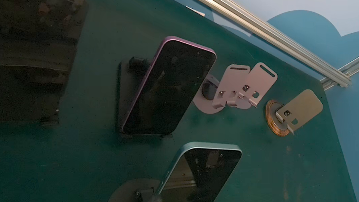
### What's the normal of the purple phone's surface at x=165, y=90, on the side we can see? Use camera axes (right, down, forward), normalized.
x=0.21, y=0.68, z=-0.70

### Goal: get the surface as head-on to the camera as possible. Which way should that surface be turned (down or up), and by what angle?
turn it up by 42 deg

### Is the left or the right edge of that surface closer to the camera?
the left edge

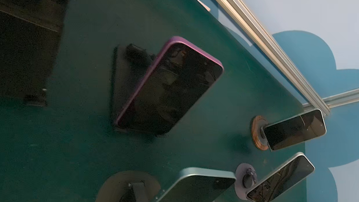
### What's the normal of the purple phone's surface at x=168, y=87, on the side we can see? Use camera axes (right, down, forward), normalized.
x=0.13, y=0.76, z=-0.63

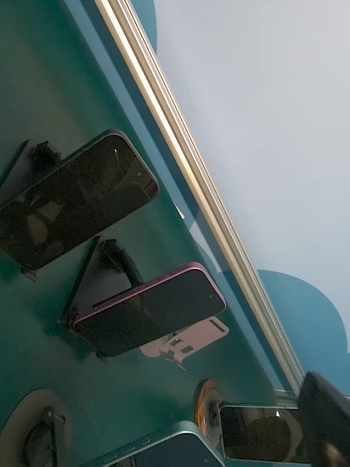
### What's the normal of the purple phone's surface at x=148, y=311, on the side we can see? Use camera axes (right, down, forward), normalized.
x=0.11, y=0.65, z=-0.75

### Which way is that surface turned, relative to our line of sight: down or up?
down

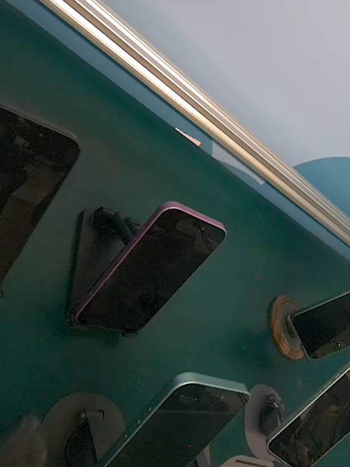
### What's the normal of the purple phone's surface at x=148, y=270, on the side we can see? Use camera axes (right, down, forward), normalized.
x=0.19, y=0.70, z=-0.68

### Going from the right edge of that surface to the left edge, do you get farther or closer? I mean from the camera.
closer

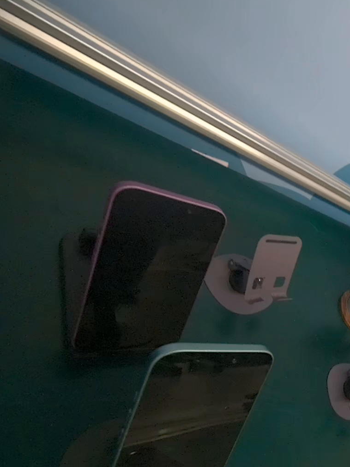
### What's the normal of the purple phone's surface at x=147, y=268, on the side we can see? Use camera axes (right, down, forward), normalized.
x=0.15, y=0.52, z=-0.84

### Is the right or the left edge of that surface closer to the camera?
the left edge

